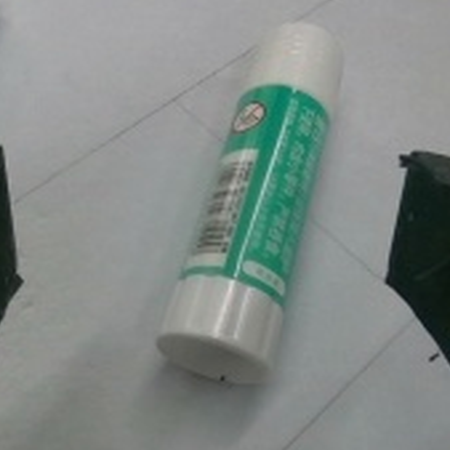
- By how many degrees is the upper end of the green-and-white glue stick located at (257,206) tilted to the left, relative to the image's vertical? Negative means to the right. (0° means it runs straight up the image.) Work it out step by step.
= Ends: upper (310,24); lower (207,378)
Result: -16
